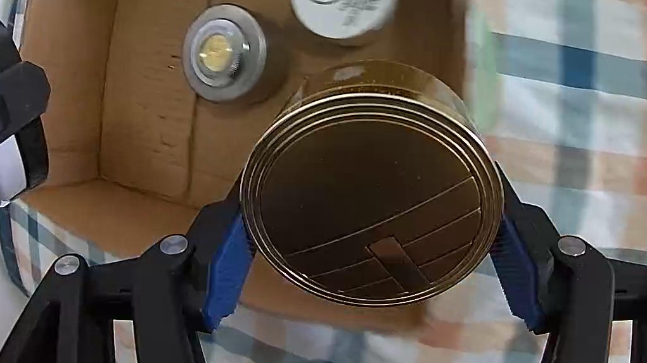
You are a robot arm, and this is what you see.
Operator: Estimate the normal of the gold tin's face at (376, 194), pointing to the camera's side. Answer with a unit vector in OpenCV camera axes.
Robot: (-0.17, 0.37, -0.91)
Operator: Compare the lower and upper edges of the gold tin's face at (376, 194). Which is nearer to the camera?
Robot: the upper edge
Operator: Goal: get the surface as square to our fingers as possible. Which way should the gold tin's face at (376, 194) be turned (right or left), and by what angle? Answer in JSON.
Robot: {"turn": "right", "degrees": 4}
